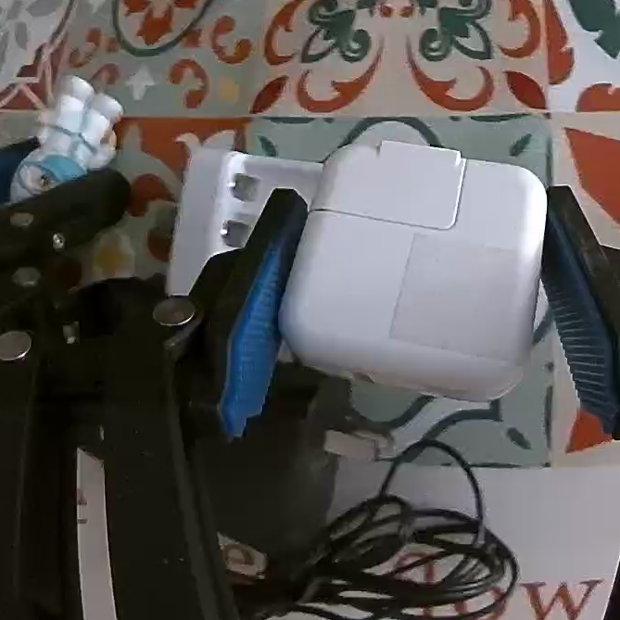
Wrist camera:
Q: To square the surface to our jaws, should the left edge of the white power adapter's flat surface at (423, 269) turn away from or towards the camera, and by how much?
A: Turn it towards the camera by 1°.
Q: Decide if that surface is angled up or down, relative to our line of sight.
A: Up.
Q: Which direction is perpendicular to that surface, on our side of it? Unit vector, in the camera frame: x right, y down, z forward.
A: (-0.18, -0.21, -0.96)
